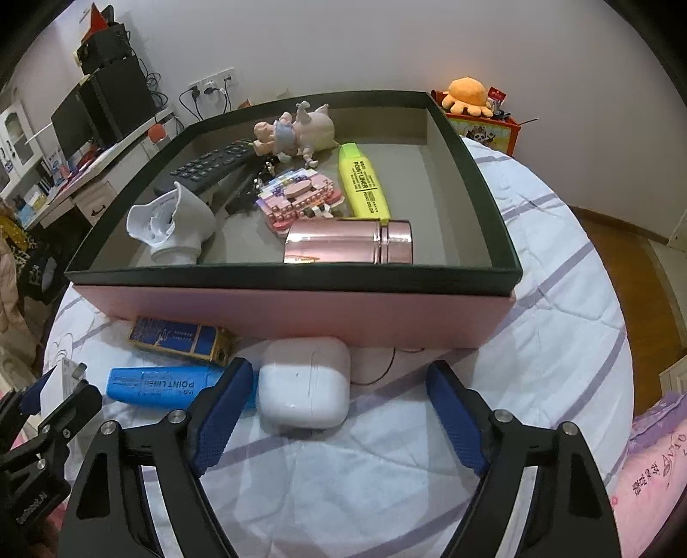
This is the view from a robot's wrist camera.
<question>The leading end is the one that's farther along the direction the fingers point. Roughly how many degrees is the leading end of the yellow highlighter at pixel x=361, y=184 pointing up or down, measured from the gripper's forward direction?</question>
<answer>46 degrees up</answer>
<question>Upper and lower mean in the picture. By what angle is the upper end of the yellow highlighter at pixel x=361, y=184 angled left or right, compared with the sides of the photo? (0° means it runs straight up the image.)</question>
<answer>22 degrees left</answer>
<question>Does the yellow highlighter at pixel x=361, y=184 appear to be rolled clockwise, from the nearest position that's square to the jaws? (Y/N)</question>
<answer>N</answer>
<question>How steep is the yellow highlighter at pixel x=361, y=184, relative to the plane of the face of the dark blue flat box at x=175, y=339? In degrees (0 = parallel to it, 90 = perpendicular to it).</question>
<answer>2 degrees</answer>
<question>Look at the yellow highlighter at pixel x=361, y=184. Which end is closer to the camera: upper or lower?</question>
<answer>Lower</answer>
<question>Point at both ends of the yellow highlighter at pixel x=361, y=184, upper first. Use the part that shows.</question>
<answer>x=344, y=144 and x=377, y=225</answer>
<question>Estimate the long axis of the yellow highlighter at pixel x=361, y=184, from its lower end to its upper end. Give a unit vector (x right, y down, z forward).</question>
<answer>x=-0.18, y=-0.83, z=0.53</answer>
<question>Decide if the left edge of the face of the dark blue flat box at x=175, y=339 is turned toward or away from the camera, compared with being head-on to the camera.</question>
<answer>Away</answer>
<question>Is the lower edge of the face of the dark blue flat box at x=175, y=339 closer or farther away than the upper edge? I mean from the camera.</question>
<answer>Closer</answer>
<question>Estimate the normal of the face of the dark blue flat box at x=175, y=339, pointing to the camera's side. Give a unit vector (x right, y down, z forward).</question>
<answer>x=-0.11, y=-0.54, z=-0.83</answer>
